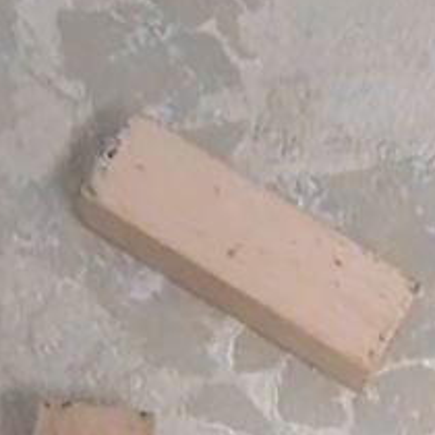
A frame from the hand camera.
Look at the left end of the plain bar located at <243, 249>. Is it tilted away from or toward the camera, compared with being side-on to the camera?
away
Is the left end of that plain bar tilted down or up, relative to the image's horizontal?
up
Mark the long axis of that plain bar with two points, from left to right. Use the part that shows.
<83, 149> and <396, 345>
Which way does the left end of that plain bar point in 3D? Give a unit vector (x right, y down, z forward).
(-0.85, -0.49, 0.21)
